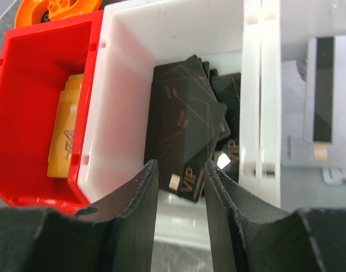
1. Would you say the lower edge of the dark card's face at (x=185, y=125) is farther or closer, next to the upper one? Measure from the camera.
Closer
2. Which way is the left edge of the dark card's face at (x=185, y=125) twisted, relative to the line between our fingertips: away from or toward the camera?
Away from the camera
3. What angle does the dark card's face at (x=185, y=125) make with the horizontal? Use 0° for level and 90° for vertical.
11°
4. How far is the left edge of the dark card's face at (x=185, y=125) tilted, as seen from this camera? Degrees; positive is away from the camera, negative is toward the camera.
30
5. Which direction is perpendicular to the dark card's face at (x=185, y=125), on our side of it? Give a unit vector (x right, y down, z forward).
(-0.52, -0.19, -0.83)
